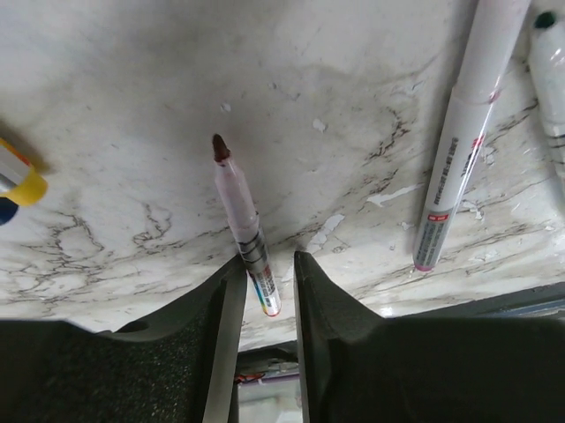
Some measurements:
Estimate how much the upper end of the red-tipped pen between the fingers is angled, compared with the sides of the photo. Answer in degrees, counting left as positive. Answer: 18
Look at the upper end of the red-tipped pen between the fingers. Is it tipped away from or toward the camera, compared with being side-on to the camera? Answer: Toward the camera
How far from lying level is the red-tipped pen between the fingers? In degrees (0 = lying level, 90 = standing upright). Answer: 3°
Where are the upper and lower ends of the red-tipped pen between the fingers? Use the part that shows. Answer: (215, 134) and (274, 316)
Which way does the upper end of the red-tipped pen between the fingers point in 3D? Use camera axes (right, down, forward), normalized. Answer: (-0.09, -0.58, -0.81)
